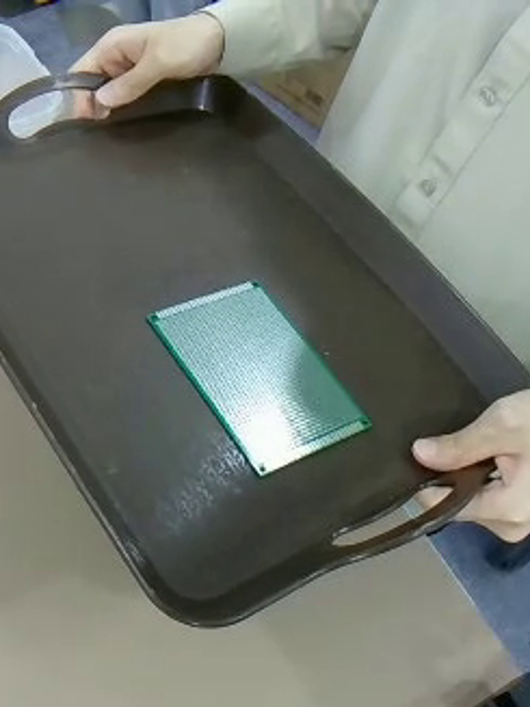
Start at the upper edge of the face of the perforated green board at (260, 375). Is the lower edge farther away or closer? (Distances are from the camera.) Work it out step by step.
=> Normal (right, down, forward): (0.24, -0.62, -0.74)
Result: closer
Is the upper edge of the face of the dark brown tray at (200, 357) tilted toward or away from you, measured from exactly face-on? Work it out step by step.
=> Normal (right, down, forward): (0.25, -0.62, -0.74)
Result: away from me
